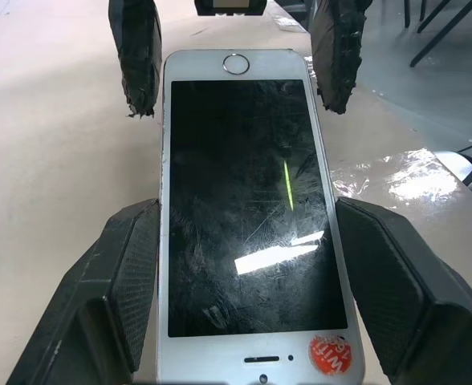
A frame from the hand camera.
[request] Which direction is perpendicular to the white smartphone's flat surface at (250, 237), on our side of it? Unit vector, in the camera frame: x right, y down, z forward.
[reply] x=0.05, y=-0.39, z=-0.92
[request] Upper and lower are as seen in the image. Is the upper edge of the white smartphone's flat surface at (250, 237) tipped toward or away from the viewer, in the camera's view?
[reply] Away.
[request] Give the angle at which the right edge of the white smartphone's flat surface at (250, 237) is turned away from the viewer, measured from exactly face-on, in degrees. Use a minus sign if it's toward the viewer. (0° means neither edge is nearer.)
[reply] 6
